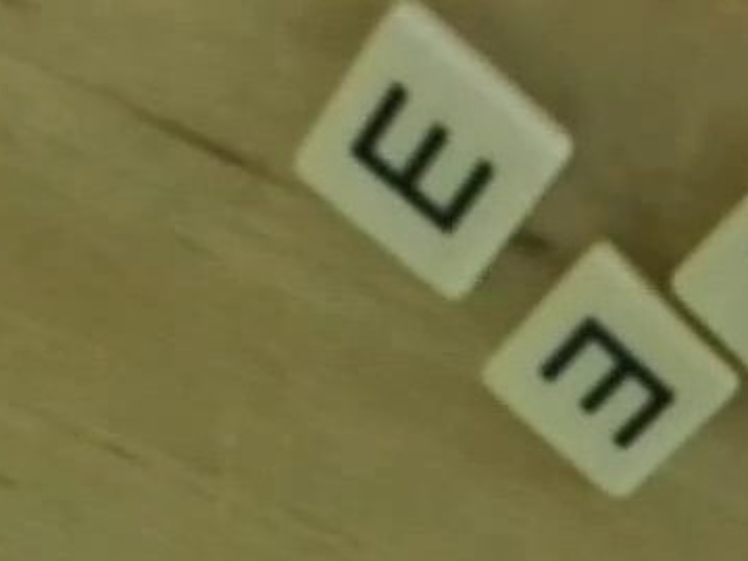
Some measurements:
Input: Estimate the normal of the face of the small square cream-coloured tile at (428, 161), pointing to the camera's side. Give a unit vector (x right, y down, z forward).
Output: [-0.30, 0.32, -0.90]
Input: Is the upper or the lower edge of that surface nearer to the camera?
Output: Upper
